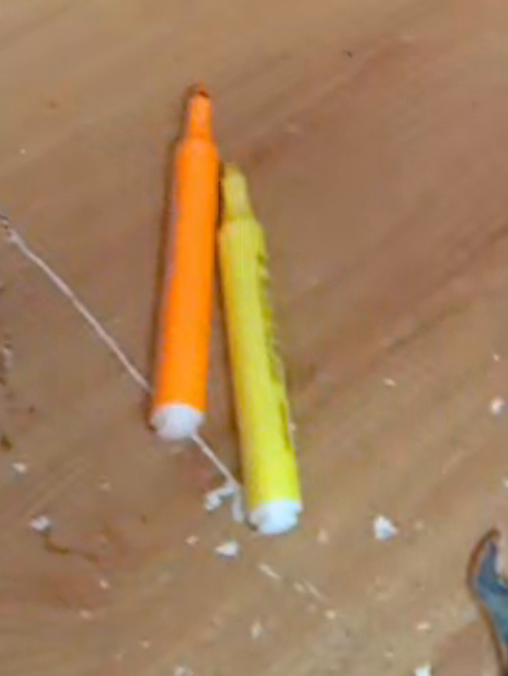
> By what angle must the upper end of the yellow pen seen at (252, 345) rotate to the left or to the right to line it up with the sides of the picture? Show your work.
Ends: upper (229, 165); lower (277, 534)
Result: turn it 8 deg right
